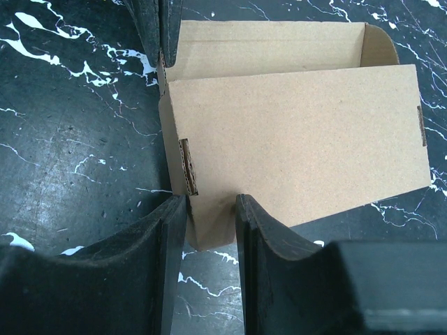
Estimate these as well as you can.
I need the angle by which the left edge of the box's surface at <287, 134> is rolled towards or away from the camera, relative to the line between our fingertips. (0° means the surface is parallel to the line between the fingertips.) 17° towards
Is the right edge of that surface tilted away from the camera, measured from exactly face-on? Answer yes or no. yes
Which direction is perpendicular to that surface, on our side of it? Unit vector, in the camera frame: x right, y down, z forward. [0.32, -0.03, -0.95]
